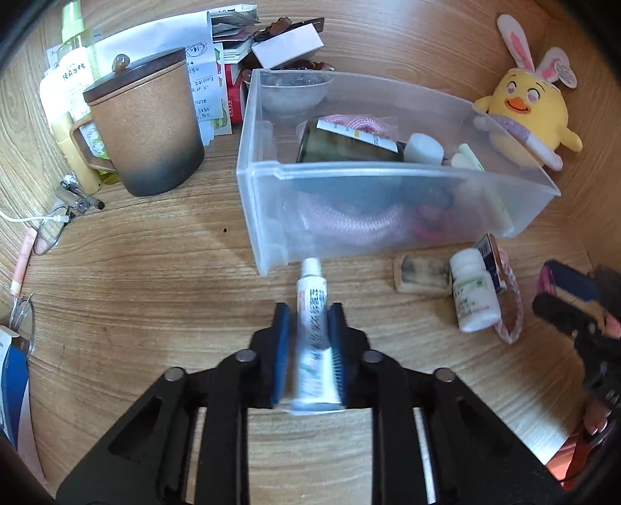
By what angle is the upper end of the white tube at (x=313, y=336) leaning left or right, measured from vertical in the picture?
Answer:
3 deg left
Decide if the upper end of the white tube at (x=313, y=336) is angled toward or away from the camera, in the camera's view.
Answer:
away
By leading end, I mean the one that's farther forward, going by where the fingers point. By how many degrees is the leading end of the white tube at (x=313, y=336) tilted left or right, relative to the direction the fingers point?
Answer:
2 deg left
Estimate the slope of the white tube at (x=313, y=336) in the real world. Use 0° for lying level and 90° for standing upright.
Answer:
7 deg
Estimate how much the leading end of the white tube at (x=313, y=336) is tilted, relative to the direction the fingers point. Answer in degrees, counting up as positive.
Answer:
34
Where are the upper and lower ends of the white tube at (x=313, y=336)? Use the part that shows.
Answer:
(x=309, y=257) and (x=317, y=413)
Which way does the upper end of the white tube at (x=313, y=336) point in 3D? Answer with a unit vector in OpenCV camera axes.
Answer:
x=-0.04, y=-0.76, z=0.65
